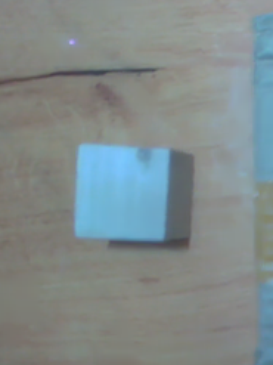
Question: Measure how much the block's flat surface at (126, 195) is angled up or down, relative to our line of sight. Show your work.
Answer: Normal (right, down, forward): x=-0.34, y=-0.04, z=-0.94
Result: 2 degrees up.

